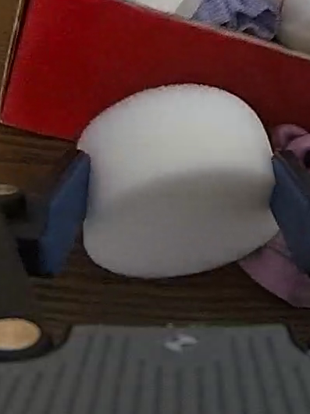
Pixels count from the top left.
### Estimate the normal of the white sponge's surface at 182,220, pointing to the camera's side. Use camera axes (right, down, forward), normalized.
[0.06, 0.78, -0.63]

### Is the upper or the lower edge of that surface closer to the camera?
Upper

